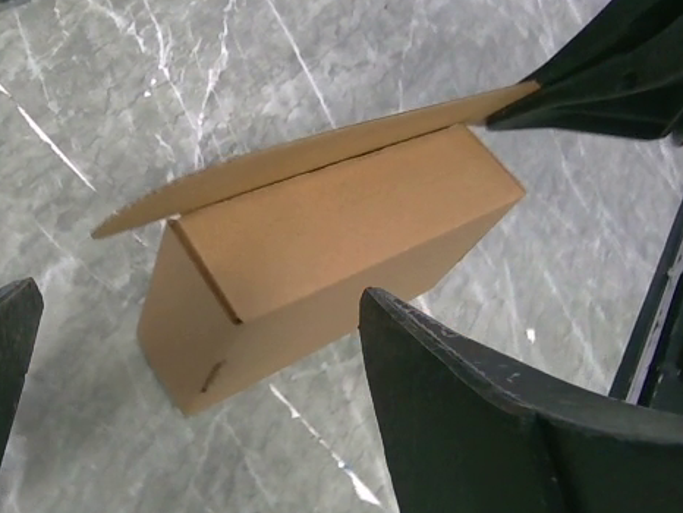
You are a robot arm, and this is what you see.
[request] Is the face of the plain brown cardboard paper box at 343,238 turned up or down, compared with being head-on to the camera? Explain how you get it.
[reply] Normal (right, down, forward): (0.51, -0.39, -0.77)
Result: Up.
